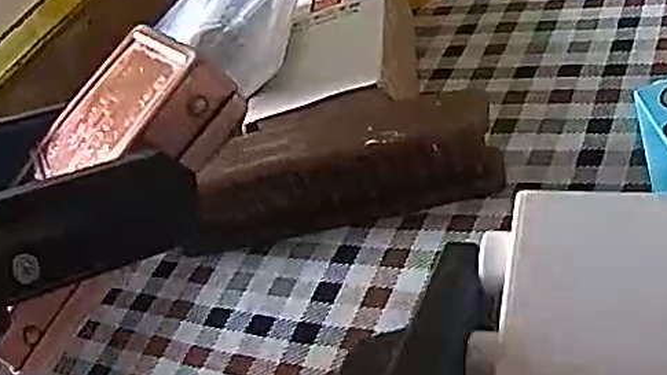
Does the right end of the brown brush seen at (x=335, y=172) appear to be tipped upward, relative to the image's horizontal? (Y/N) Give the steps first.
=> Ends: right (x=494, y=130); left (x=177, y=212)
Result: Y
